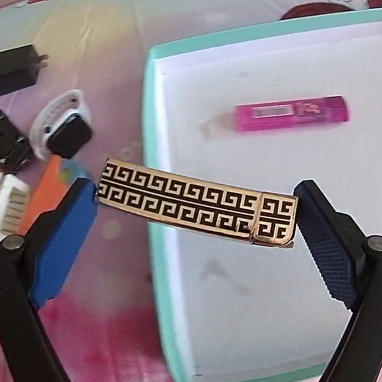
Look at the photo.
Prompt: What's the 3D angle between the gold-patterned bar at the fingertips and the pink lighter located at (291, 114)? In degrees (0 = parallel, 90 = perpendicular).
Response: 16°

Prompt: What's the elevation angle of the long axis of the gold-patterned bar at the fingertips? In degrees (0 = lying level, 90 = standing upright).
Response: 3°

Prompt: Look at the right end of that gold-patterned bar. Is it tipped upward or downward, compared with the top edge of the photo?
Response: downward

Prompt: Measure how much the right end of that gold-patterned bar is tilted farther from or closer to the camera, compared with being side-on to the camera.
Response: 10° closer to the camera

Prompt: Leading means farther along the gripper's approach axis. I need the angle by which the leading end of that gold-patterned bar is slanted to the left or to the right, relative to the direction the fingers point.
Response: 74° to the left

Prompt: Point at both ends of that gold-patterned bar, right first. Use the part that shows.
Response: (297, 225) and (98, 181)

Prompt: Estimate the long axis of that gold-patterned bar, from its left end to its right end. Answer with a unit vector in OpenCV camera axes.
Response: (0.96, 0.21, -0.19)

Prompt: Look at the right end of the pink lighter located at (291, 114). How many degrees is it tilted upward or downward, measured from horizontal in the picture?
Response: 7° upward

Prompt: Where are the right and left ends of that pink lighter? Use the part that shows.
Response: (348, 106) and (233, 120)

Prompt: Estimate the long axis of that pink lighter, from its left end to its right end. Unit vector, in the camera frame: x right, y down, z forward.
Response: (0.98, -0.07, -0.17)

